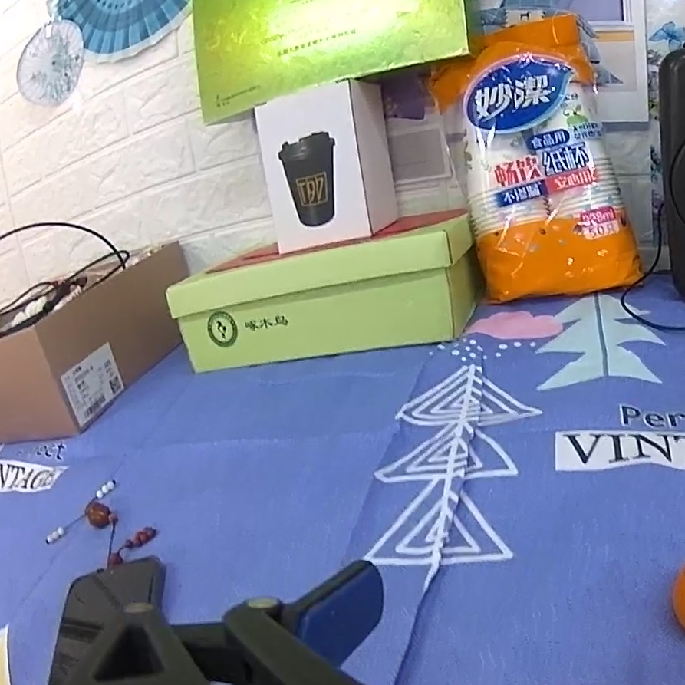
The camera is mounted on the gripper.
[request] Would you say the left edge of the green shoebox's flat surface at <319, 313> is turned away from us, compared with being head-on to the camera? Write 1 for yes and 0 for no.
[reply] 1
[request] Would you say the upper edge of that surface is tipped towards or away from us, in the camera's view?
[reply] towards
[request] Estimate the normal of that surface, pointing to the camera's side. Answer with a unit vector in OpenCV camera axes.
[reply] [-0.34, 0.37, -0.86]
